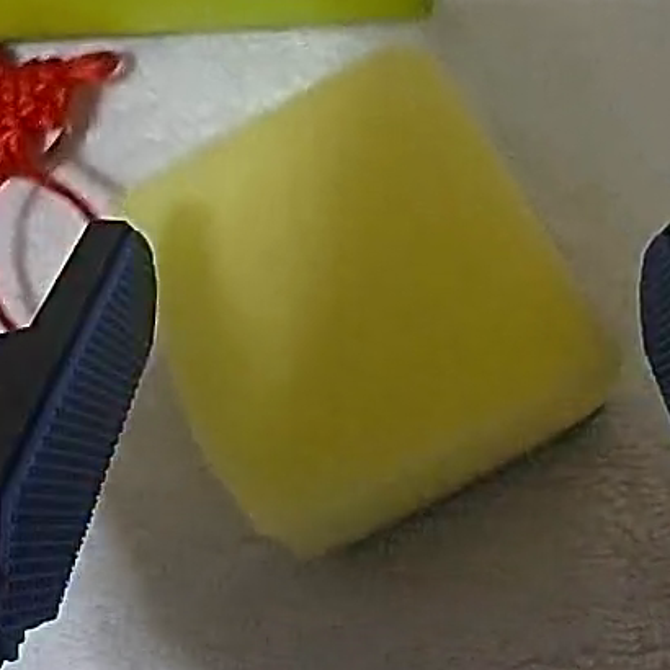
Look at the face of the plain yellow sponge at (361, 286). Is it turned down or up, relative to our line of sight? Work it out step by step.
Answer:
Normal (right, down, forward): x=-0.31, y=-0.33, z=-0.89
Result: Up.
